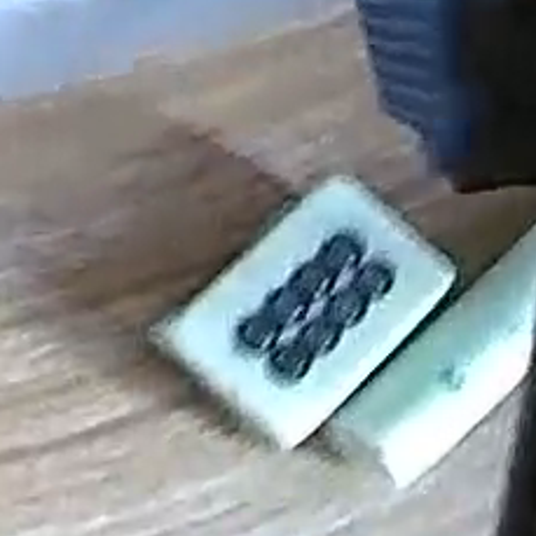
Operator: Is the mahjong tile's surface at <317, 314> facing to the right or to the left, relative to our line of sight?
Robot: right
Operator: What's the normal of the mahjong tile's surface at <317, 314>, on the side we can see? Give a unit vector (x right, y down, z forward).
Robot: x=0.29, y=-0.13, z=-0.95
